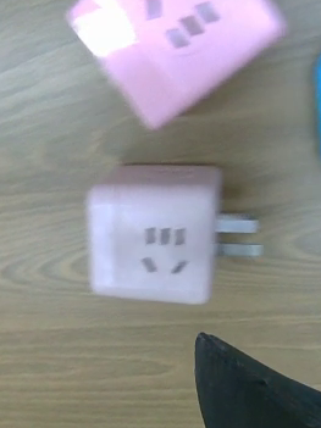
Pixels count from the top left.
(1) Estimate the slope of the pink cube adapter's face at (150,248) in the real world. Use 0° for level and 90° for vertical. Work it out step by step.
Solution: Normal (right, down, forward): [-0.16, 0.28, -0.95]
Up: [-0.14, 0.29, -0.95]
Result: 1 degree
